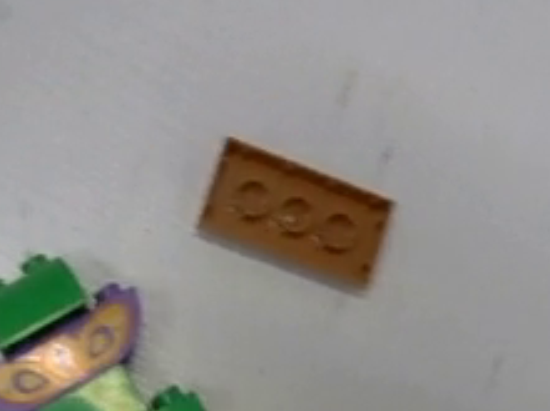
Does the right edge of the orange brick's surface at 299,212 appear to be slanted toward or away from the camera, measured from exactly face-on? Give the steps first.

Normal (right, down, forward): [0.18, -0.21, -0.96]
Result: Away from the camera

